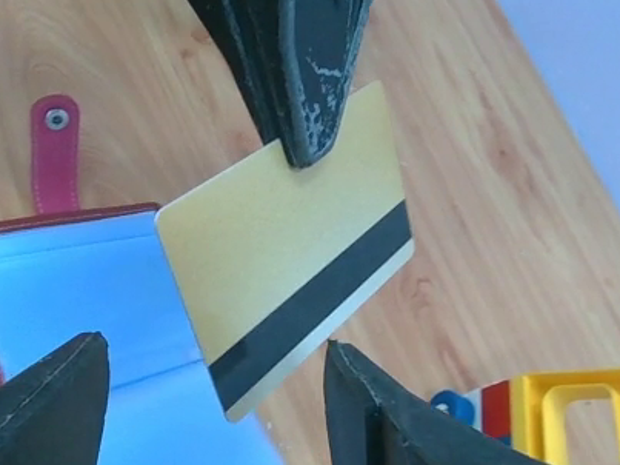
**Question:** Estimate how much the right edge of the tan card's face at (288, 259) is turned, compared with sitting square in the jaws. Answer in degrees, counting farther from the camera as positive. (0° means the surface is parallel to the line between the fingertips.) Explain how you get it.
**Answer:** Normal (right, down, forward): (0.75, 0.01, -0.66)
Line between the fingertips: (1.00, -0.01, 0.09)
Result: 44

